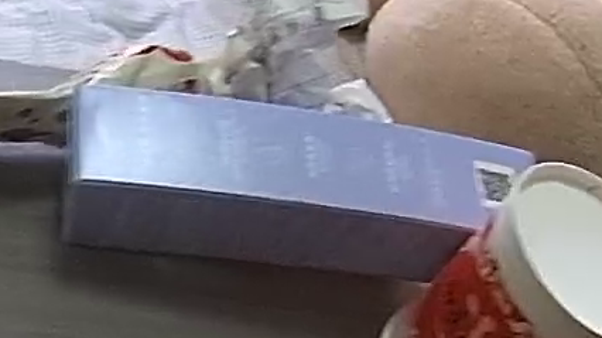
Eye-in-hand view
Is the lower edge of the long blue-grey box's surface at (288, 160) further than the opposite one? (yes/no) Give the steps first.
Normal (right, down, forward): [0.33, -0.48, -0.81]
Result: no

